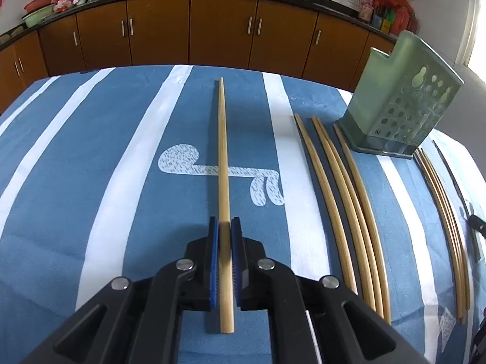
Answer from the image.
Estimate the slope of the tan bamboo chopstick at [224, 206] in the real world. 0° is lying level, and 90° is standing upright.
0°.

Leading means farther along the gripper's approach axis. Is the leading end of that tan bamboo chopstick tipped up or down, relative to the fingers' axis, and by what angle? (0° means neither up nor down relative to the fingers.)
37° up.

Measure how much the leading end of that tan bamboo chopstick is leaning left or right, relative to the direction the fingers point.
1° left.

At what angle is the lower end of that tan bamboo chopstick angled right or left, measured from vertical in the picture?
1° right.

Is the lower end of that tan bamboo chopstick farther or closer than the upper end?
Closer.

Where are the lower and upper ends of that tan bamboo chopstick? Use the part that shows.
[226, 333] and [221, 77]

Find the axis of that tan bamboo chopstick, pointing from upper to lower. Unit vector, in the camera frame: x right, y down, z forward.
x=0.07, y=0.81, z=-0.58

